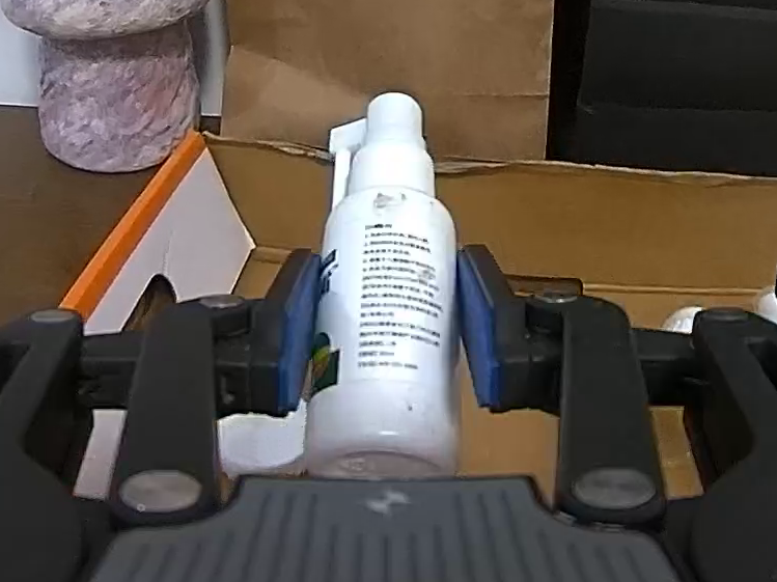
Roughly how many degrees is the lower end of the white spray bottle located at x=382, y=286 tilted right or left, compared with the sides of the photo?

left by 1 degree

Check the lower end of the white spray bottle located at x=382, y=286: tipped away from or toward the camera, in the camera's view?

toward

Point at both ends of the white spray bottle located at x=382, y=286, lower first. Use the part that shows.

x=380, y=479 and x=385, y=92

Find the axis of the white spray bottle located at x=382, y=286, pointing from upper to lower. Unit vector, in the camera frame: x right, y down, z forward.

x=0.00, y=0.74, z=-0.67

